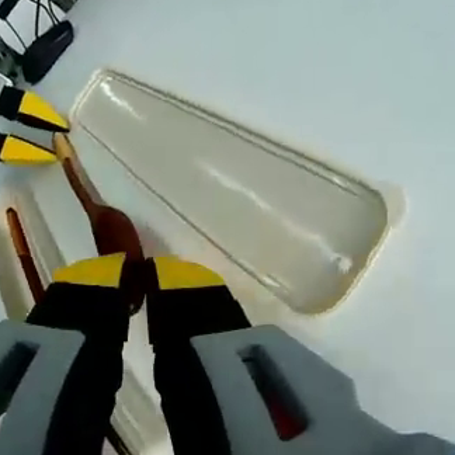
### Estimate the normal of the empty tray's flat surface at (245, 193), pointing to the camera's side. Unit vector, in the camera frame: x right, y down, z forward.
[-0.42, -0.20, -0.88]

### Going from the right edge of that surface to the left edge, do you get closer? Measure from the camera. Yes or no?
no

